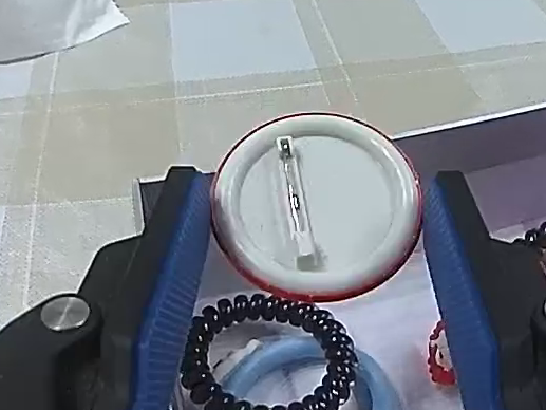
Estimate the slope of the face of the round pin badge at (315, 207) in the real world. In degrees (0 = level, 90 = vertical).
19°

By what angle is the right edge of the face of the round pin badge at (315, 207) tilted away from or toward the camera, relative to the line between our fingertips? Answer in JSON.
{"direction": "none", "degrees": 0}

